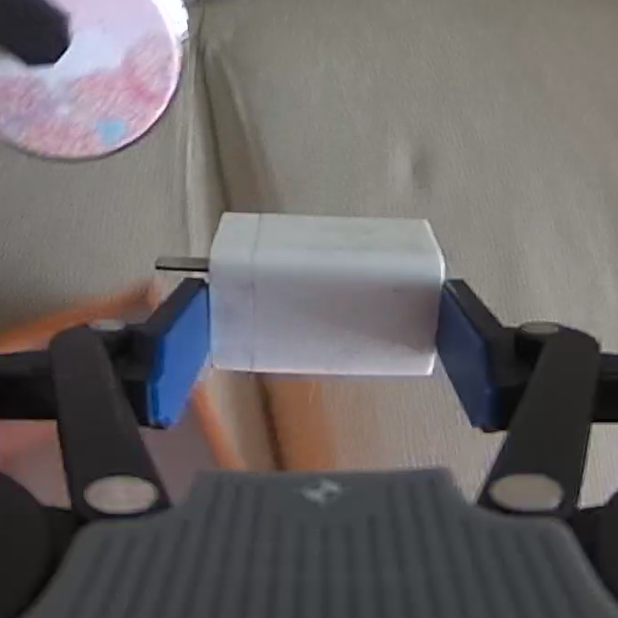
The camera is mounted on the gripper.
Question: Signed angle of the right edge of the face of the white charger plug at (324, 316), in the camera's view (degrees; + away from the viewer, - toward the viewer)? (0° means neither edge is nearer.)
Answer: 1

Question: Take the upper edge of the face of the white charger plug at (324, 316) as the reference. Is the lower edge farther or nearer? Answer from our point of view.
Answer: Farther

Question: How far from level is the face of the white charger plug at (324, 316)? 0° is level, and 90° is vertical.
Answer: 39°

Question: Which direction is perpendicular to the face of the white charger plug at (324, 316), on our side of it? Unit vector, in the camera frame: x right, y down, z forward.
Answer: (-0.01, 0.42, -0.91)

